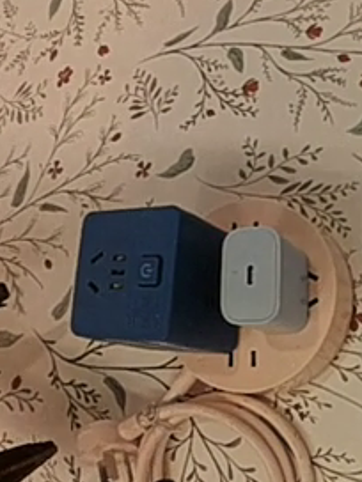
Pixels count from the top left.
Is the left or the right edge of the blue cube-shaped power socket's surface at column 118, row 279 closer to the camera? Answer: right
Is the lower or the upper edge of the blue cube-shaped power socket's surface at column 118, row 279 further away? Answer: upper
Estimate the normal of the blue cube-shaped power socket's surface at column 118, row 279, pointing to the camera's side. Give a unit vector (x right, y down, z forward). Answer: [-0.56, -0.24, -0.80]
